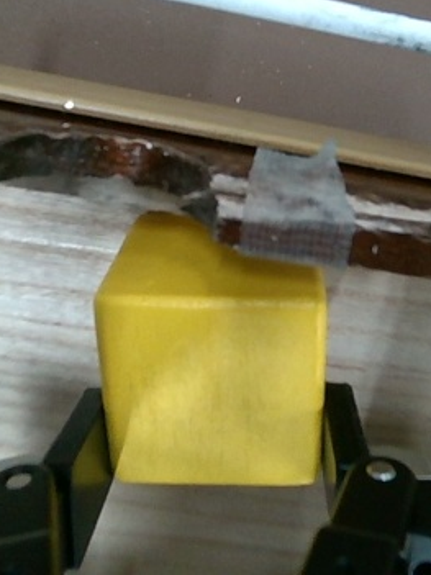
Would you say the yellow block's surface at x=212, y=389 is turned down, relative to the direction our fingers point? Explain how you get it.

Normal (right, down, forward): x=-0.07, y=0.42, z=-0.90
Fingers: x=0.06, y=-0.27, z=0.96
Result: yes

